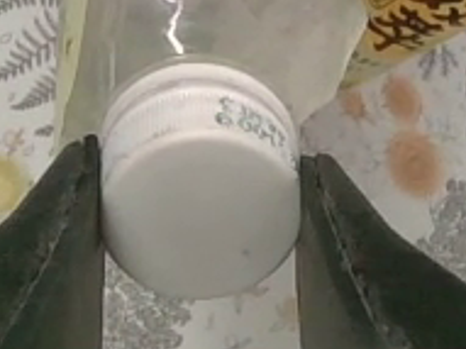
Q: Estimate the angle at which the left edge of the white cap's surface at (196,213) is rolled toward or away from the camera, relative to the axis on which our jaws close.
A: Toward by 6 degrees.
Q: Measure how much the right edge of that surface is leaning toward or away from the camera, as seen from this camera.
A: Away by 6 degrees.
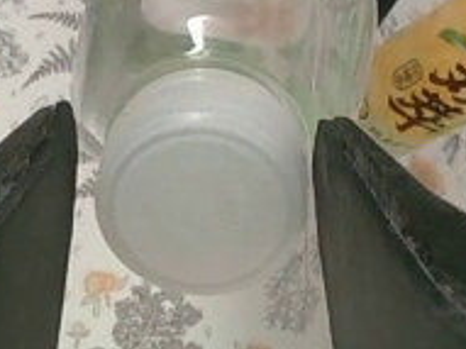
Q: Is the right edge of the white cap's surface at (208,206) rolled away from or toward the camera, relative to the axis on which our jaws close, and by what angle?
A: 0 degrees.
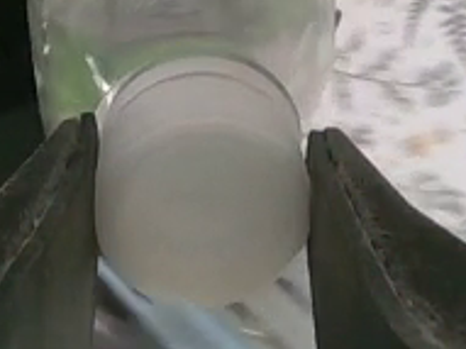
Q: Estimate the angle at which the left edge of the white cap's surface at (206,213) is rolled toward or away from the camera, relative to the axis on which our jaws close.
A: Toward by 6 degrees.
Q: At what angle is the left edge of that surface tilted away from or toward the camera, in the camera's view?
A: Toward by 6 degrees.
